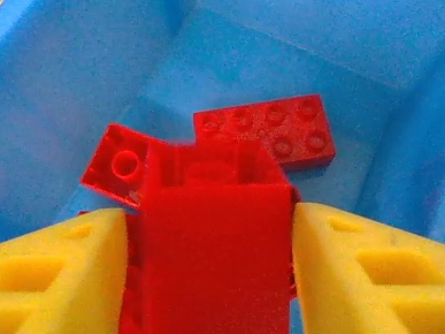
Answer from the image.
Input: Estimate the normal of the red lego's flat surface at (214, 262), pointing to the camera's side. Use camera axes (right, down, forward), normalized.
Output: (0.06, 0.31, -0.95)
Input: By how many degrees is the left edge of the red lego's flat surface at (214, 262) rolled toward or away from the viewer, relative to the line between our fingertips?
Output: Toward by 2°.
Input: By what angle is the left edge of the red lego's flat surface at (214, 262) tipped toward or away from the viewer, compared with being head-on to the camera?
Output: Toward by 3°.
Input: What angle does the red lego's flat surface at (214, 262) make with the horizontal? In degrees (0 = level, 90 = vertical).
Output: 34°.
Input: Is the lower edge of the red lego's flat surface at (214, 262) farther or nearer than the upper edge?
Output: Farther.
